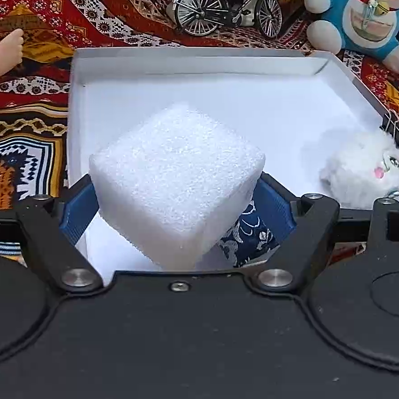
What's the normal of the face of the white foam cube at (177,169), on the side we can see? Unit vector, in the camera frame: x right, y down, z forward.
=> [0.14, -0.52, -0.85]
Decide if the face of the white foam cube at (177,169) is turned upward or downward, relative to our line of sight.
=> upward
